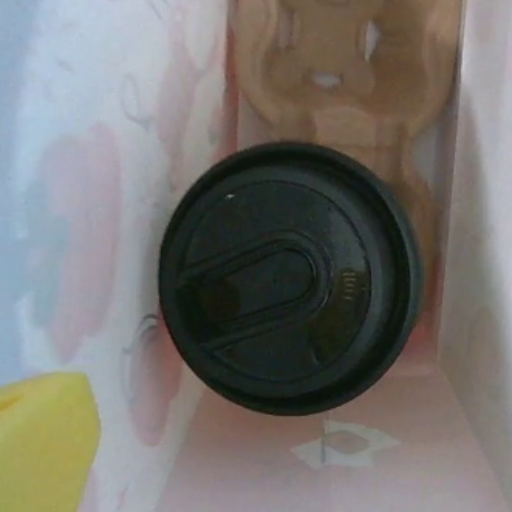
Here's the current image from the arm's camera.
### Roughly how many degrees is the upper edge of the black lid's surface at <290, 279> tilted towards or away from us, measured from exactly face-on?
Towards by 7 deg.

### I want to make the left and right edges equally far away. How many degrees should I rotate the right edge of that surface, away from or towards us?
Turn it away from us by 7 deg.

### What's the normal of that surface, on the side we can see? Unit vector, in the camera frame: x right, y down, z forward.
[-0.18, 0.08, -0.98]

